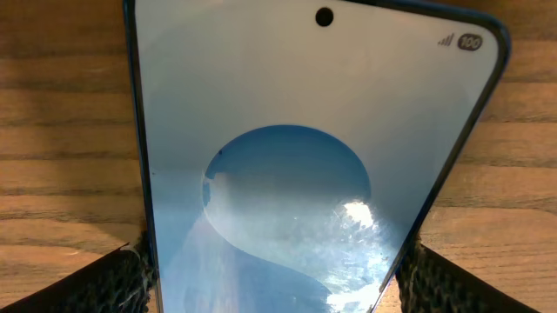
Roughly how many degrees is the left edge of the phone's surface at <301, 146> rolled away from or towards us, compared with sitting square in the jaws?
0°
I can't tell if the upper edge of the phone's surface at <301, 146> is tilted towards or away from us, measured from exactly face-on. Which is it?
Towards
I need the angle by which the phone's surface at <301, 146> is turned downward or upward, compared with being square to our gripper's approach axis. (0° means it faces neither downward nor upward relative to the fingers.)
Down by 6°
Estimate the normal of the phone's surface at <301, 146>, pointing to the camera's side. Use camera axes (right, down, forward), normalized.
x=-0.02, y=0.53, z=-0.85
